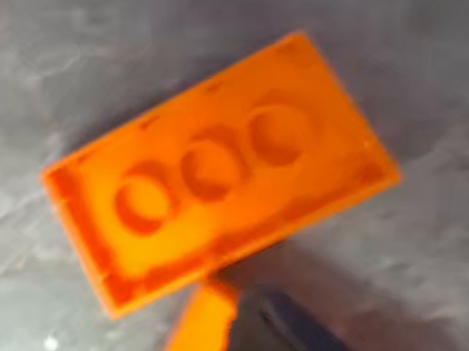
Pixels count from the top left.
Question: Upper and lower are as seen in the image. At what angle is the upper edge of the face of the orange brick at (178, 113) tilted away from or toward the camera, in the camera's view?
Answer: 0°

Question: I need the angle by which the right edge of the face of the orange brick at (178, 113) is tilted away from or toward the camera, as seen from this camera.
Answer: 5° toward

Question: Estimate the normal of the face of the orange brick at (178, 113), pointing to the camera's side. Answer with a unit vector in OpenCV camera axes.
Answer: [-0.03, 0.06, -1.00]

